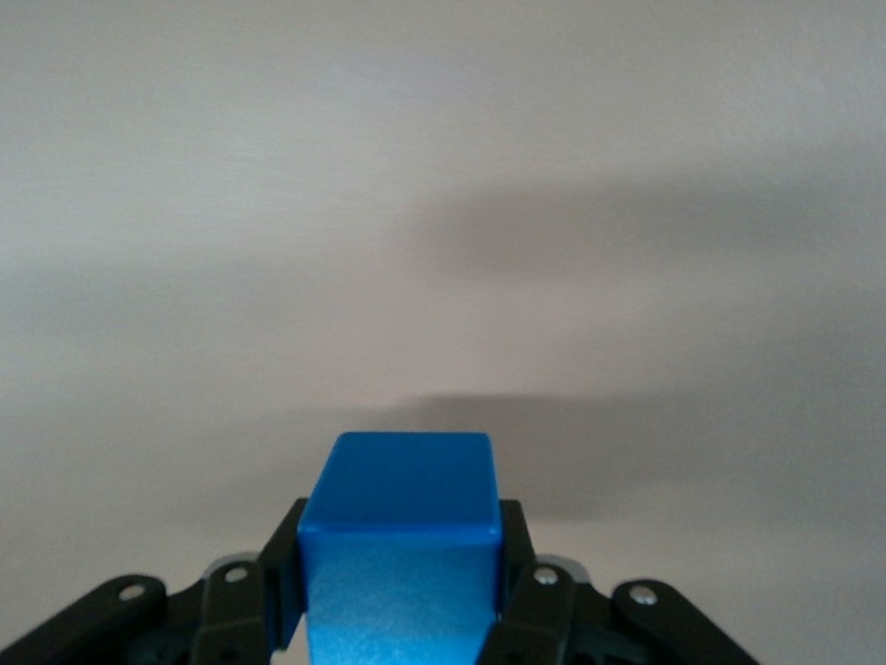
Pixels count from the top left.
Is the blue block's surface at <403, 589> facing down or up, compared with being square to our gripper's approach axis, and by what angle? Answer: 7° down.
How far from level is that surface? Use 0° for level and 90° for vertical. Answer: 5°.
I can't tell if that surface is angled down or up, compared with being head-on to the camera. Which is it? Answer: Down.
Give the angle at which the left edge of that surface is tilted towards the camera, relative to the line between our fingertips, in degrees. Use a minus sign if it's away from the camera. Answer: -2
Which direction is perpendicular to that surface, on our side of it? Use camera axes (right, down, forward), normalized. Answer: x=-0.02, y=0.23, z=-0.97
